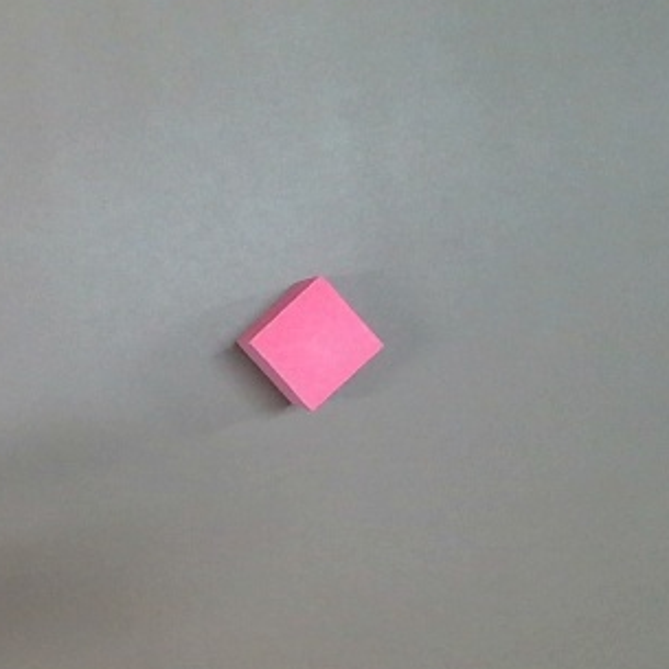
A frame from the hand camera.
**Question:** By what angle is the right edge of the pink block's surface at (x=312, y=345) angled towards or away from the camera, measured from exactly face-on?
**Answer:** 11° away

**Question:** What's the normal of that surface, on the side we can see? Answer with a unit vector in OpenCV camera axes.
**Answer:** [0.21, -0.04, -0.98]

